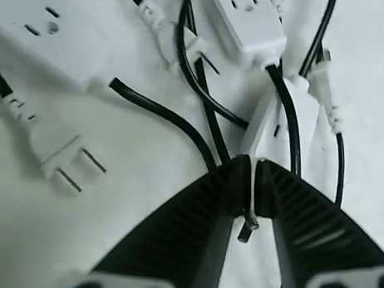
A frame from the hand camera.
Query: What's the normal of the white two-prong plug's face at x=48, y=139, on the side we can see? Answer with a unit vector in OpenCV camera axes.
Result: [0.18, -0.22, -0.96]
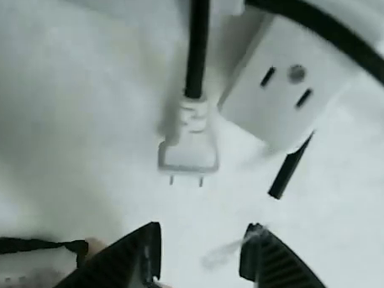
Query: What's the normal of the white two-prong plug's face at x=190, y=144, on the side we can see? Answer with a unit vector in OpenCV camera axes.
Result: [-0.09, 0.49, -0.87]
